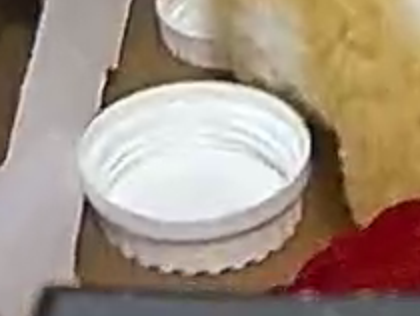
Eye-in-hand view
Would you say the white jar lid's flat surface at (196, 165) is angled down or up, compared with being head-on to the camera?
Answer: up
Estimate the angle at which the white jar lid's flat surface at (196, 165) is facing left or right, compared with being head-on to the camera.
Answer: left by 10 degrees
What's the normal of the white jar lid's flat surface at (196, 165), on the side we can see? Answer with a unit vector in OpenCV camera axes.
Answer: [-0.12, -0.73, -0.67]
